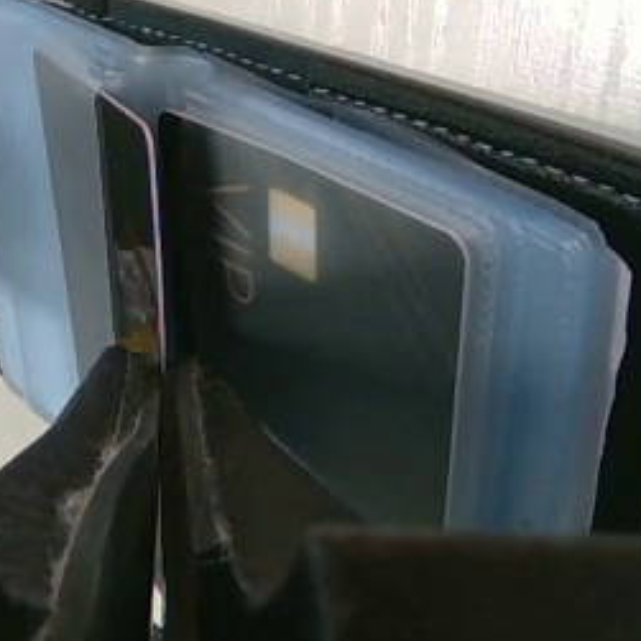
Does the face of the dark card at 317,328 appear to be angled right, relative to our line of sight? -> no
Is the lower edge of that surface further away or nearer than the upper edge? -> further away
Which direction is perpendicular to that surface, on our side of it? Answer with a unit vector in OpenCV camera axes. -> (-0.69, 0.36, -0.62)
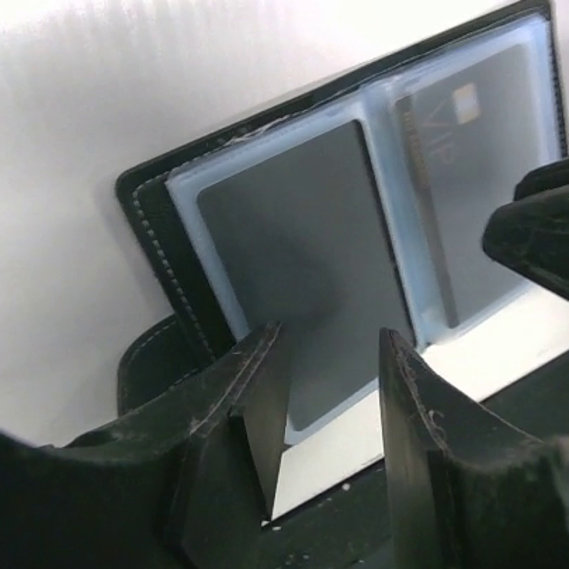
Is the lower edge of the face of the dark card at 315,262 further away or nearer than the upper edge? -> further away
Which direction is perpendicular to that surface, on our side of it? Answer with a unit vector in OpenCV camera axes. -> (0.41, 0.31, -0.86)
